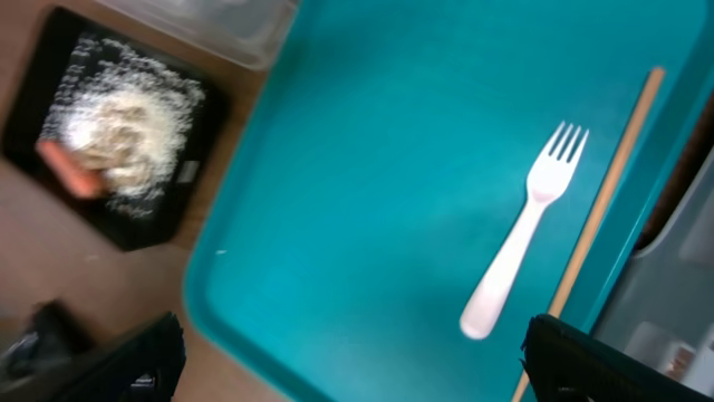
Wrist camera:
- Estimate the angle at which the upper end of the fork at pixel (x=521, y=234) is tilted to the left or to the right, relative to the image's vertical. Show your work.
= Ends: upper (x=575, y=125); lower (x=469, y=337)
Result: 27 deg to the right
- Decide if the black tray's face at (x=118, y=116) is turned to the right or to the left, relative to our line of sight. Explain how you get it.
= Normal (right, down, forward): [-0.31, -0.14, -0.94]
Result: to the left
